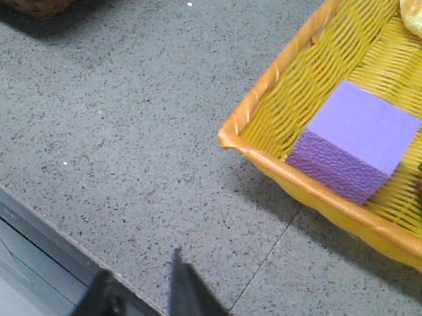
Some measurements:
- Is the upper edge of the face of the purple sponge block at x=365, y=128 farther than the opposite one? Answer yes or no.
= yes
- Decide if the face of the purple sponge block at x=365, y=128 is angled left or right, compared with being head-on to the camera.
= right
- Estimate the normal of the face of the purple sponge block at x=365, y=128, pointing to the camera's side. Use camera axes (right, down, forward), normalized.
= [0.19, -0.56, -0.81]
